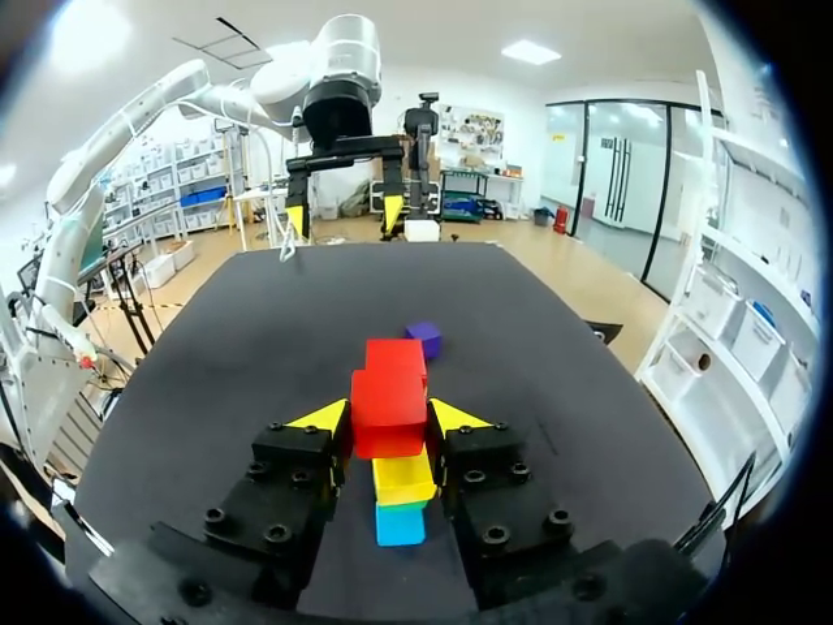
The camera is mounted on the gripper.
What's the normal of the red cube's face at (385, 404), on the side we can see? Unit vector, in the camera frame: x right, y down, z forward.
(-0.01, -0.87, -0.49)

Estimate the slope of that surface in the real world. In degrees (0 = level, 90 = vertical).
5°.

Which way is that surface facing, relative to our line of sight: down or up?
Up.

